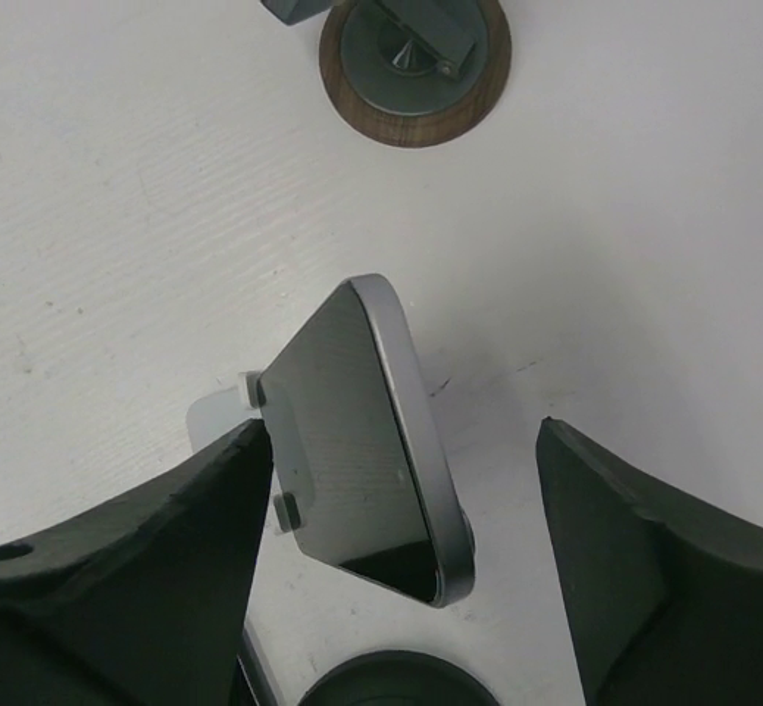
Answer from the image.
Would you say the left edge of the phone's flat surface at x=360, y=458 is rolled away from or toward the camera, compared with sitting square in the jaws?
Away.
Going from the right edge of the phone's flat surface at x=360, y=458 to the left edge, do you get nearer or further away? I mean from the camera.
Further away.
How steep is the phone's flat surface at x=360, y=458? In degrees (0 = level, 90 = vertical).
63 deg.
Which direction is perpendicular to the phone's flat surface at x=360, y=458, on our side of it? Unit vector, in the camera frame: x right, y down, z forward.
[-0.90, 0.21, -0.37]
